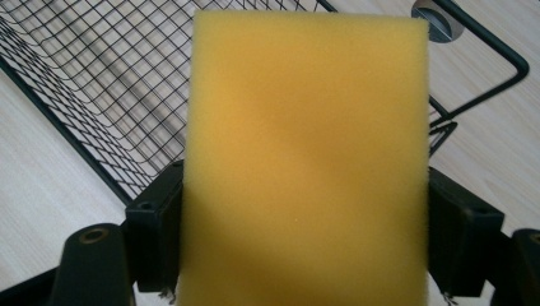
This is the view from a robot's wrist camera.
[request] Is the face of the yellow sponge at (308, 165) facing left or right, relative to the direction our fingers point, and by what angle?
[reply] 0°
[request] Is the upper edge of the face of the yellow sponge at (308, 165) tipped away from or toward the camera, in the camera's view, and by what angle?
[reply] 3° toward
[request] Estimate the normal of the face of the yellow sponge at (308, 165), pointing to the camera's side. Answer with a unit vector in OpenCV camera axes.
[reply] (0.00, 0.01, -1.00)
